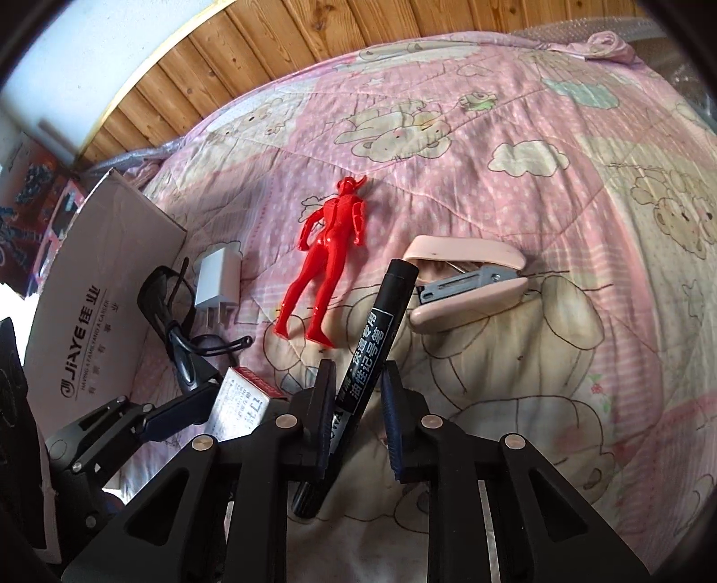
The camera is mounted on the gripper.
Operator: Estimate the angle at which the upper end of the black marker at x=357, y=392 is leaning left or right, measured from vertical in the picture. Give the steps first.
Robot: Ends: upper x=402, y=260; lower x=307, y=520
Result: 20 degrees right
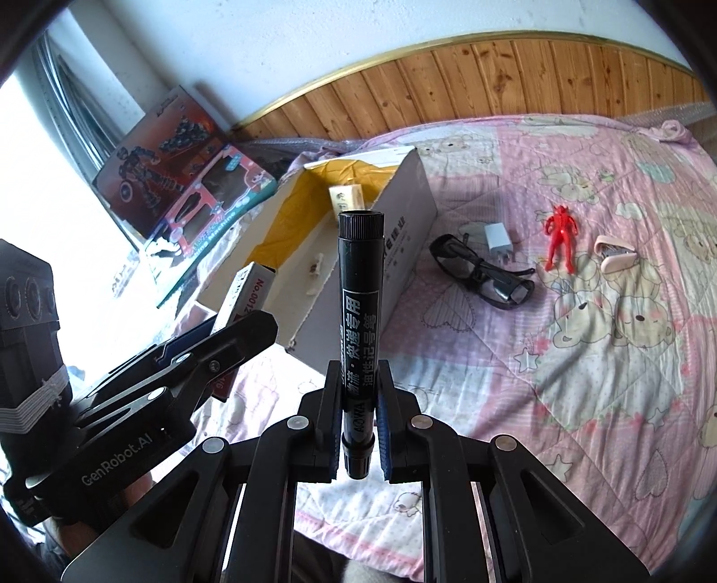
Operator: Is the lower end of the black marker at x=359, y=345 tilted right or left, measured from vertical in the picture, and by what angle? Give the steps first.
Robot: Ends: lower x=357, y=479; upper x=360, y=210
Result: 1 degree left
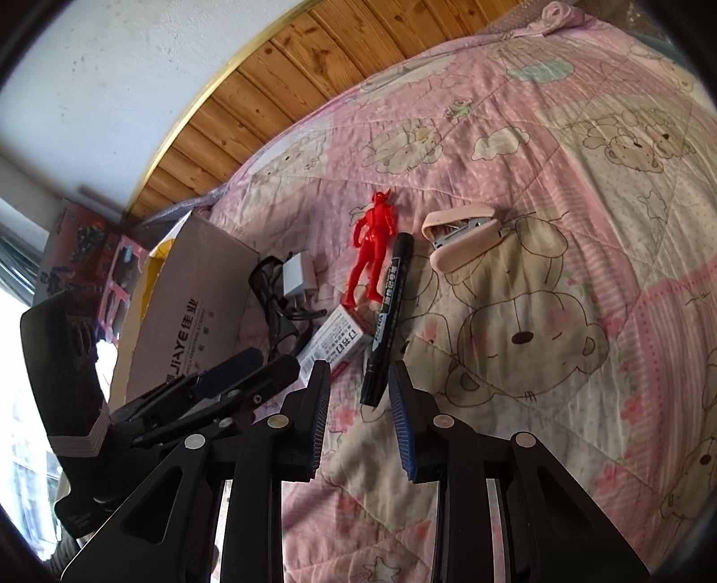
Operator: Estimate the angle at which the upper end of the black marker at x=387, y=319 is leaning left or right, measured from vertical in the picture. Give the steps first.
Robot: Ends: upper x=404, y=232; lower x=368, y=405
Result: 12 degrees right
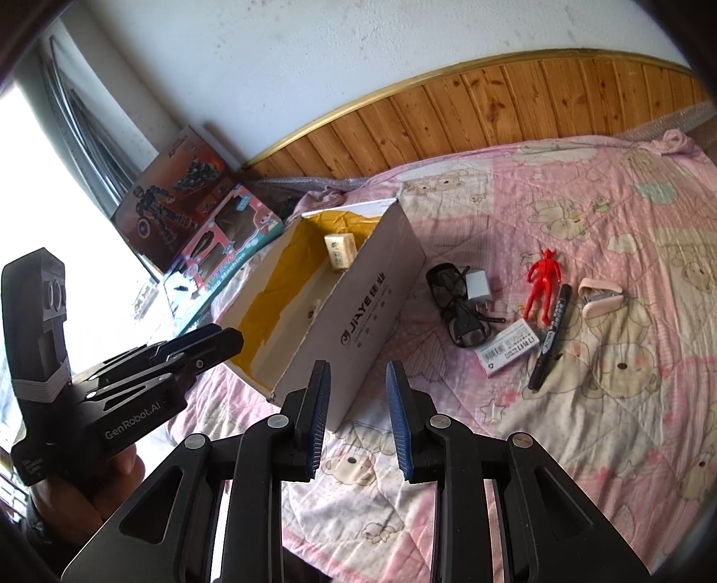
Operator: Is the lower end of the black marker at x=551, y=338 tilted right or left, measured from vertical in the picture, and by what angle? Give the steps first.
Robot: Ends: lower x=531, y=391; upper x=565, y=283
Result: 18 degrees left
